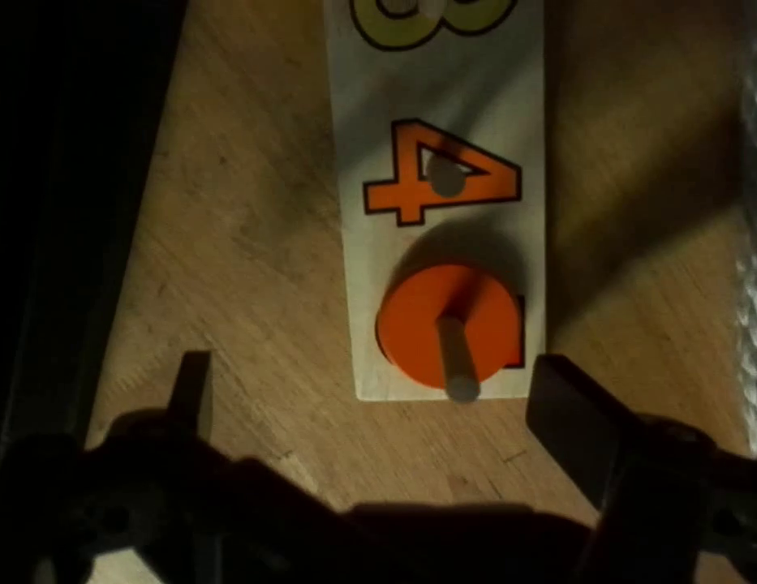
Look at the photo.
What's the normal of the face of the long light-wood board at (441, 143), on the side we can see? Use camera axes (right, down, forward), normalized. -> (-0.04, 0.22, -0.97)
